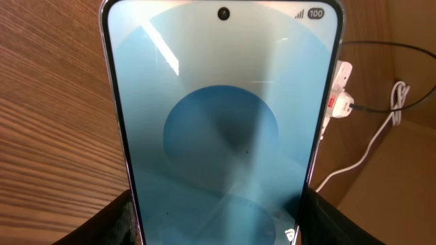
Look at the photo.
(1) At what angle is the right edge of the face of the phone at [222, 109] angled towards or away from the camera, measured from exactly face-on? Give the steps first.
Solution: Normal (right, down, forward): [0.02, 0.36, -0.93]
Result: 2 degrees away.
